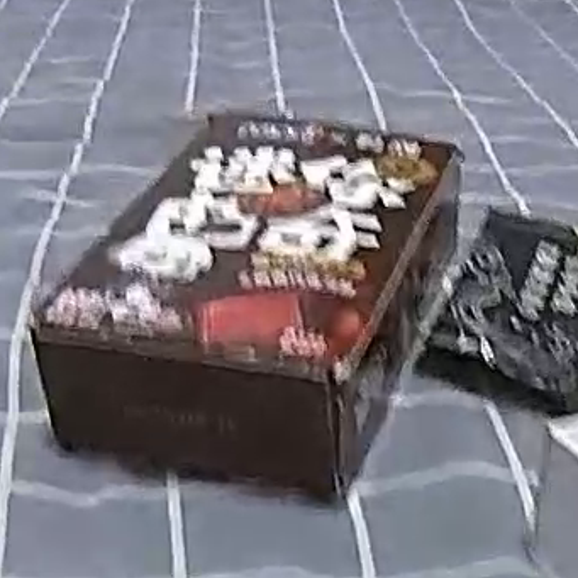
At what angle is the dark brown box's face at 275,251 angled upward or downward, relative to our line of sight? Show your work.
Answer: Normal (right, down, forward): [-0.01, -0.84, -0.54]
Result: 60° upward
